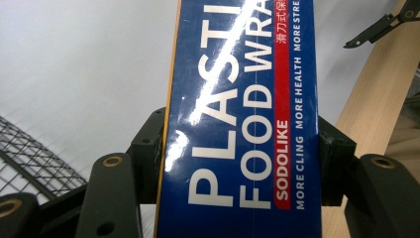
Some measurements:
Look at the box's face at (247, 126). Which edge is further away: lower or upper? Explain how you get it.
Normal (right, down, forward): (-0.03, -0.22, -0.98)
Result: The upper edge
